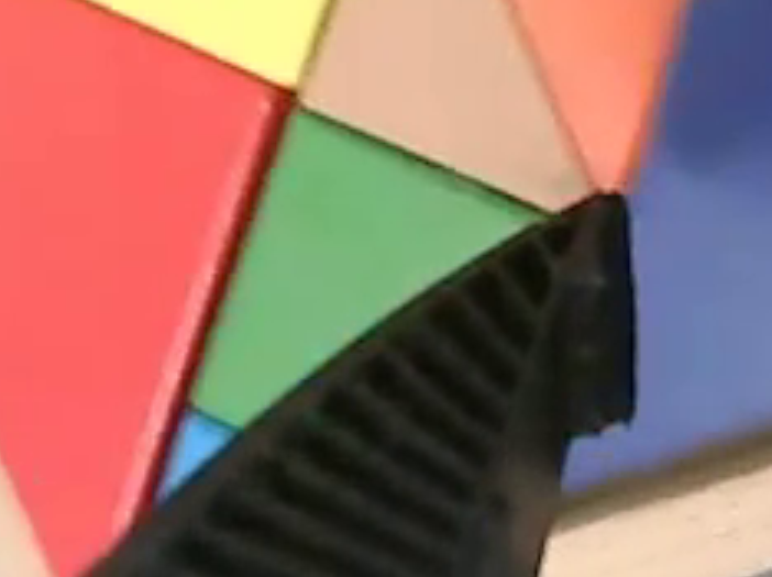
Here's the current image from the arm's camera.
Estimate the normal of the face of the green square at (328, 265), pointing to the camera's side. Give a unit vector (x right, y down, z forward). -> (-0.41, 0.35, -0.84)
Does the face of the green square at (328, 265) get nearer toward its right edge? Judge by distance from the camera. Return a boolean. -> True
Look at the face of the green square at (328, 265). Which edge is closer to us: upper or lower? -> Upper.
